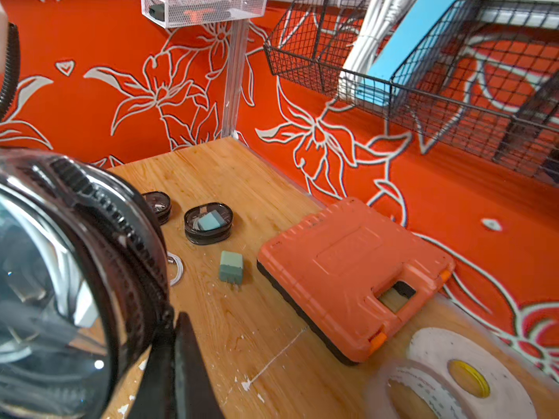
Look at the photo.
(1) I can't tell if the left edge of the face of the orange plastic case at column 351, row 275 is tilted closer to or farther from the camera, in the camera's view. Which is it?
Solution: closer to the camera
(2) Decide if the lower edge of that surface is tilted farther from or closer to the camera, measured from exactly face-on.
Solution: closer to the camera
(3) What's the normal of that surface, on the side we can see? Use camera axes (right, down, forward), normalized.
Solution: (0.21, -0.74, -0.64)
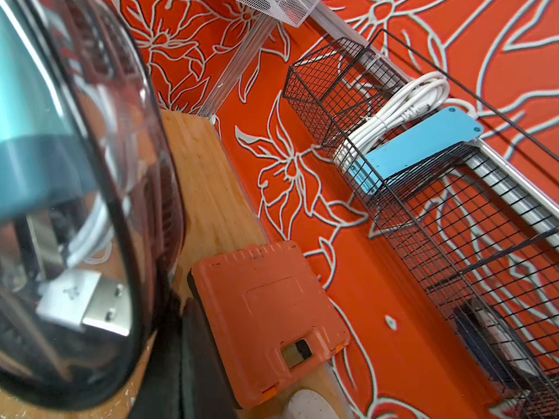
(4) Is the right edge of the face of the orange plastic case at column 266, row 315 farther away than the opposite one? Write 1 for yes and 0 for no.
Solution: 1
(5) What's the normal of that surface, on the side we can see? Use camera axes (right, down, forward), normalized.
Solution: (0.63, -0.55, -0.54)
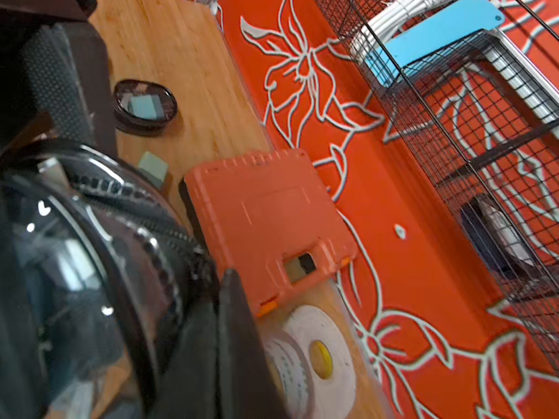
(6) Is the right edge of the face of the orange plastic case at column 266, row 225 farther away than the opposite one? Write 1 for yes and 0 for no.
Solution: 1
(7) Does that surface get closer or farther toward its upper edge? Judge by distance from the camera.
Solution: farther
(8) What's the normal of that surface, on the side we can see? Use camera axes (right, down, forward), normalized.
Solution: (0.64, -0.42, -0.65)
